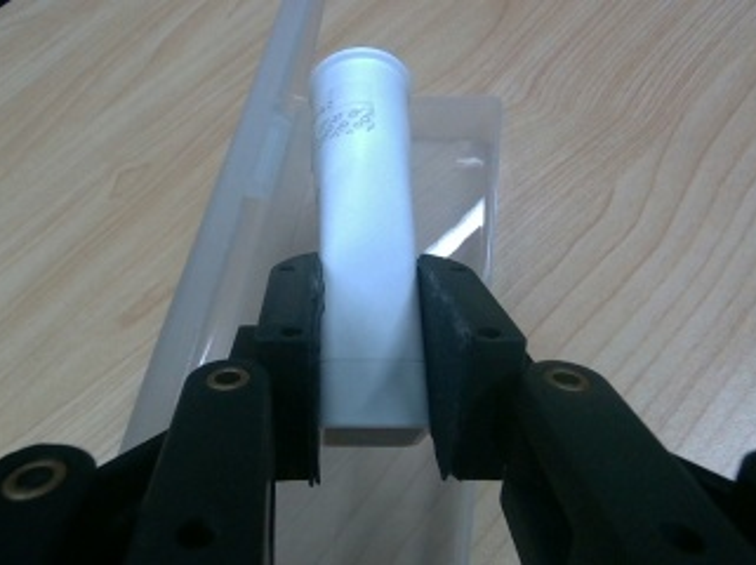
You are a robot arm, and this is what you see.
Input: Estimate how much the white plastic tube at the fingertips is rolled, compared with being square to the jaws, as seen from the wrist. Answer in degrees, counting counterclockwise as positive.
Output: 1
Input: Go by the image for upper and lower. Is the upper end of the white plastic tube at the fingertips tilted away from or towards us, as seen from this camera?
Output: Away.
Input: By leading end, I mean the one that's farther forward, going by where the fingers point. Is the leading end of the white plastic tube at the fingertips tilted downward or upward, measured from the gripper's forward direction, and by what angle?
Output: 52 degrees up.
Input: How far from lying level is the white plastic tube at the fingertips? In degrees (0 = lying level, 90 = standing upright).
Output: 8 degrees.
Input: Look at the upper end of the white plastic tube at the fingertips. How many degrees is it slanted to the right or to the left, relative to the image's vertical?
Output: 3 degrees left.
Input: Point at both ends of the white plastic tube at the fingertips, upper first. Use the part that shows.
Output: (x=358, y=48) and (x=375, y=444)
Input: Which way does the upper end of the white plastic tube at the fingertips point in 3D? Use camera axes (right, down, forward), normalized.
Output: (-0.05, -0.94, 0.34)
